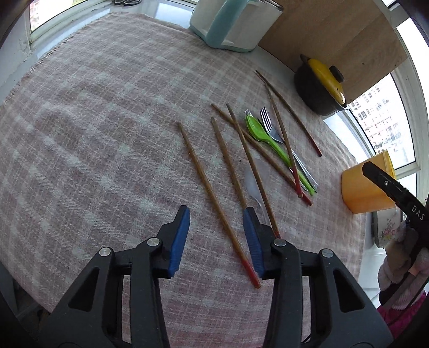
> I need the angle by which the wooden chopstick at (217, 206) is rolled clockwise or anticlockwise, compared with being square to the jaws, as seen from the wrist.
anticlockwise by 28 degrees
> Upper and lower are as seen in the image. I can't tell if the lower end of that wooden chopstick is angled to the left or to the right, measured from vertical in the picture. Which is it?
right
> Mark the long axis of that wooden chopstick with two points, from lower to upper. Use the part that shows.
(259, 288) and (178, 122)
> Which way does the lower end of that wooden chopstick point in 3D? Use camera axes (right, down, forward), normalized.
[0.43, 0.90, -0.08]
